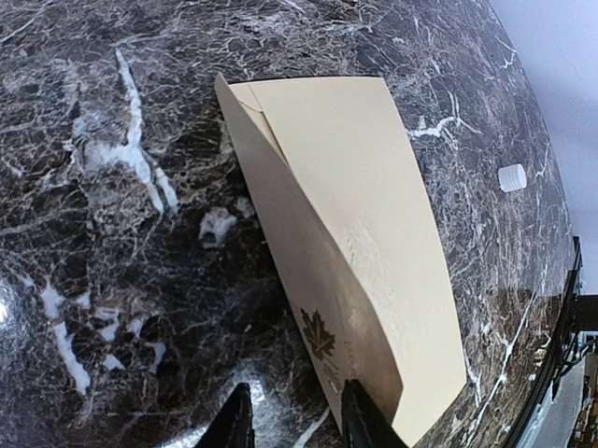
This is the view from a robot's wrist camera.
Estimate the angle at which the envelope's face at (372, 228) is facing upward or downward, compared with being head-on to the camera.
Up by 10 deg

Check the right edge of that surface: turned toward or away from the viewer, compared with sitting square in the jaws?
Away

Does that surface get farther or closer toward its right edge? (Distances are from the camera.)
Farther

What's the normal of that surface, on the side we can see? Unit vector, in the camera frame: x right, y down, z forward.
(0.54, -0.13, -0.83)

